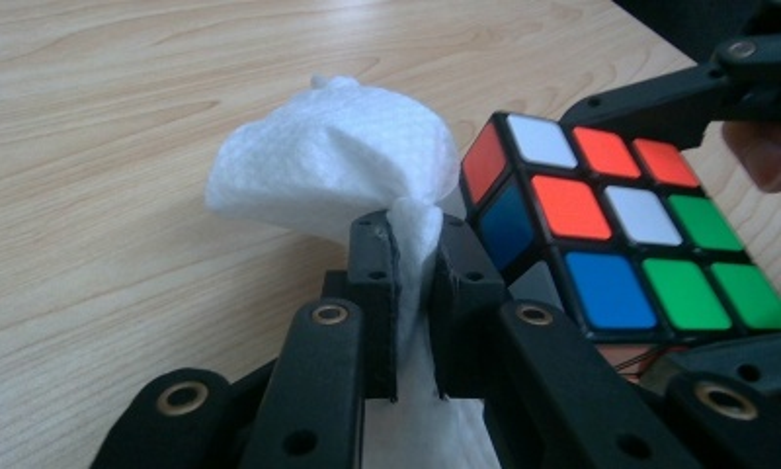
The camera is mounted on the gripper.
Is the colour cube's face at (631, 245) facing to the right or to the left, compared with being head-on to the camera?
right
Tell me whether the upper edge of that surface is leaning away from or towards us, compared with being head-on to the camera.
away
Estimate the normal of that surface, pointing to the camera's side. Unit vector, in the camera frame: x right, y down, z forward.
(0.32, -0.55, -0.77)
